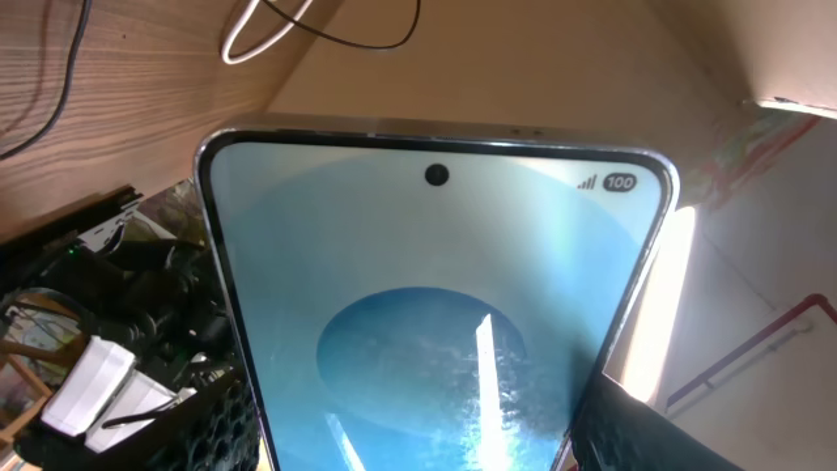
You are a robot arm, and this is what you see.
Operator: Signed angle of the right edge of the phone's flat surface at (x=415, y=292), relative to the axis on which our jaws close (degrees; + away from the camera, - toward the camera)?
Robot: -1
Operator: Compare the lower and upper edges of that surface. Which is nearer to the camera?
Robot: the upper edge
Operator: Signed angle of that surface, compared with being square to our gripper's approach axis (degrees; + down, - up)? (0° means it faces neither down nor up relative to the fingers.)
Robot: 4
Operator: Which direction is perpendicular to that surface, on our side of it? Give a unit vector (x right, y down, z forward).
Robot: x=-0.02, y=0.50, z=-0.87
